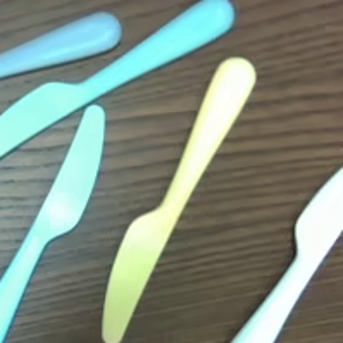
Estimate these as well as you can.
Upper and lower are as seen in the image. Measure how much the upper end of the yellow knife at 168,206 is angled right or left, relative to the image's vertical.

right by 29 degrees

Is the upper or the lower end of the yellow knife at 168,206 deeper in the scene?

upper

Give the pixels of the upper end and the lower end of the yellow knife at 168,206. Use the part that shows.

249,61 and 95,337

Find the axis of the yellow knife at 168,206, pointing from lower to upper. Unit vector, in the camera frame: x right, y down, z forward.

x=0.45, y=-0.87, z=0.21

